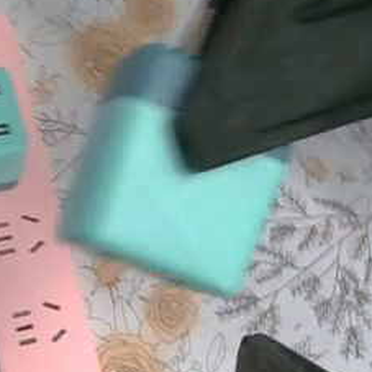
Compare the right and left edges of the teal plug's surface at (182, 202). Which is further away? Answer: Right.
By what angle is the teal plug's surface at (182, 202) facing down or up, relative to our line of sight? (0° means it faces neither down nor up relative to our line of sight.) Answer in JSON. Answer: {"direction": "down", "degrees": 1}
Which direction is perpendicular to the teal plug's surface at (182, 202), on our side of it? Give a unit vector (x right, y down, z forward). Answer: x=0.38, y=0.00, z=-0.93
